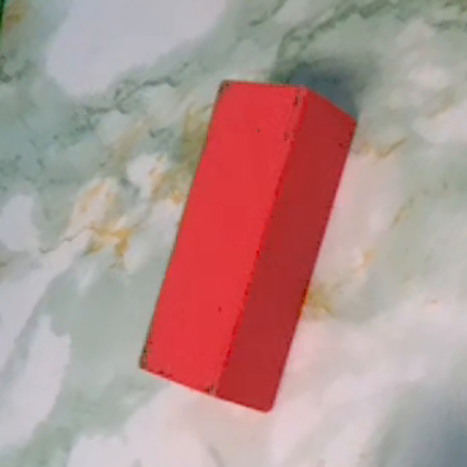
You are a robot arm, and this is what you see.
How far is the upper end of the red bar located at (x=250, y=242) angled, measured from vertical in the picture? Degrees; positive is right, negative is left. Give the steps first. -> Ends: upper (x=295, y=84); lower (x=207, y=394)
Result: 16
